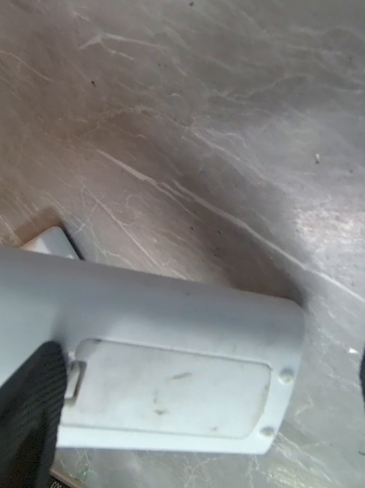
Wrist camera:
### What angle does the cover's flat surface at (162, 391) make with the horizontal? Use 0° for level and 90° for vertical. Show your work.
Normal (right, down, forward): [0.19, 0.37, -0.91]
Up: [-0.55, 0.52, -0.65]
Result: 47°

